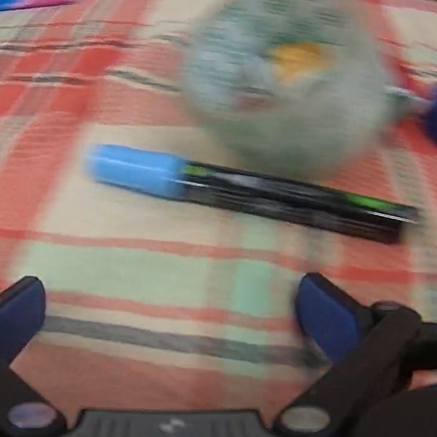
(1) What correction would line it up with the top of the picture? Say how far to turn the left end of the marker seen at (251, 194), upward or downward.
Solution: turn it down by 12 degrees
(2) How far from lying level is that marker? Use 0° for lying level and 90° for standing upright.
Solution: 0 degrees
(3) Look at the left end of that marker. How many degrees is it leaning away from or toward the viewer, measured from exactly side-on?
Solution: away by 6 degrees
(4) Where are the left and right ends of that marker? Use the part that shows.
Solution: (86, 159) and (416, 228)
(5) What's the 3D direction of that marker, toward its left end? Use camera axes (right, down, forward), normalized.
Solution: [-0.97, -0.22, 0.14]
